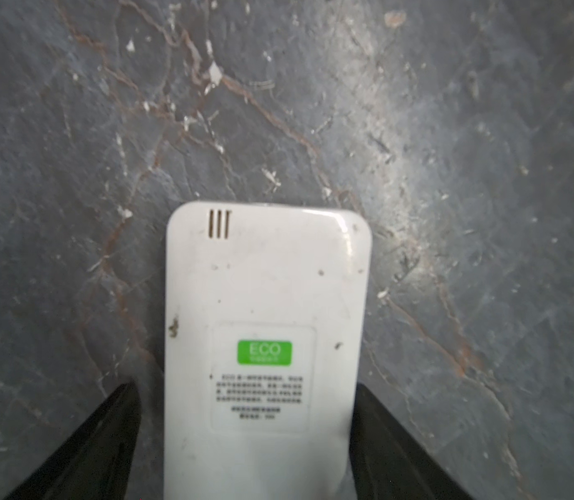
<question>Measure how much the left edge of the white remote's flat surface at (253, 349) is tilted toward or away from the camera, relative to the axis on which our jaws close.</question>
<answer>away from the camera by 1°</answer>
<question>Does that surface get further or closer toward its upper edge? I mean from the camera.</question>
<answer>closer</answer>
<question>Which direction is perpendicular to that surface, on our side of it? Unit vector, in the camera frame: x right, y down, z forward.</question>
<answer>(0.17, 0.16, -0.97)</answer>
